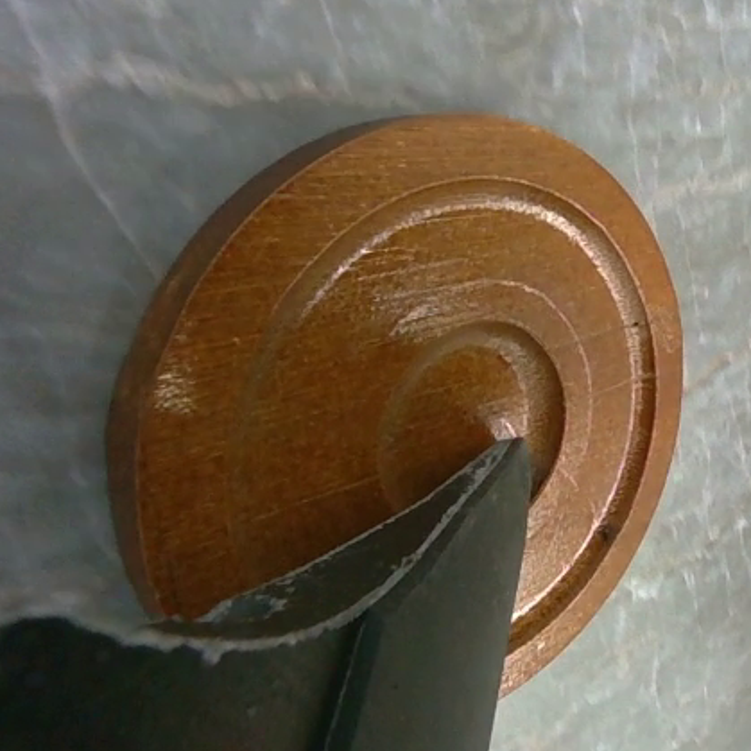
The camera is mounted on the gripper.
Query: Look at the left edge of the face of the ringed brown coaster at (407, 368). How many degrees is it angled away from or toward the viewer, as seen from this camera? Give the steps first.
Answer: Normal (right, down, forward): (0.46, 0.25, -0.85)
Result: 31 deg toward the viewer
